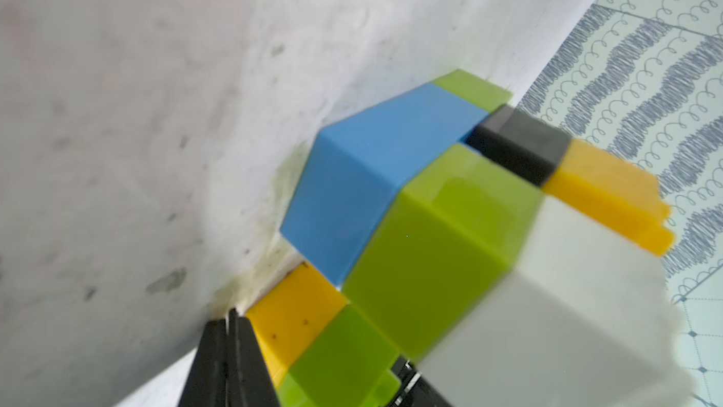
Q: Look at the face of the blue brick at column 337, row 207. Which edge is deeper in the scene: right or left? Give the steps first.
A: Normal (right, down, forward): x=-0.46, y=0.34, z=-0.82
Result: The left edge.
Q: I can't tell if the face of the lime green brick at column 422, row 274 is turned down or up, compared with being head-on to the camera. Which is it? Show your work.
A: Normal (right, down, forward): x=-0.45, y=0.34, z=-0.83
Result: Down.
